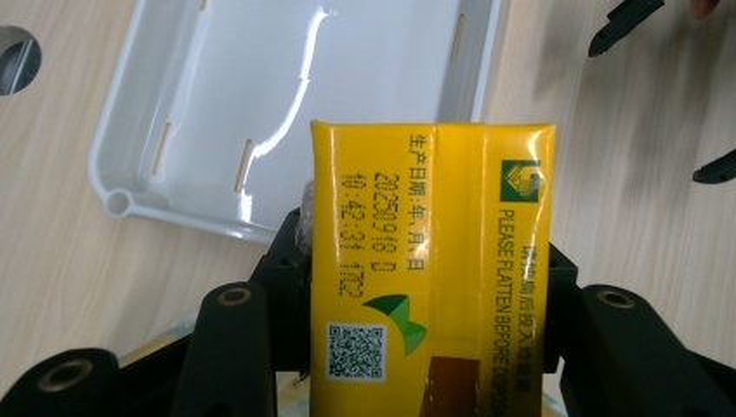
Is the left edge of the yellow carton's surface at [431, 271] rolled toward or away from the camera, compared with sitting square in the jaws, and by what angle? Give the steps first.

Normal (right, down, forward): [0.03, 0.04, -1.00]
Line between the fingertips: [1.00, 0.00, 0.00]
Result: 2° toward

